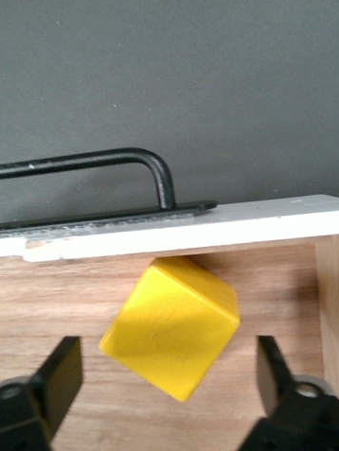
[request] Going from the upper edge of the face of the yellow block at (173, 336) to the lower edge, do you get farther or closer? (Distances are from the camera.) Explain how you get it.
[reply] Normal (right, down, forward): [-0.10, 0.14, -0.98]
Result: farther
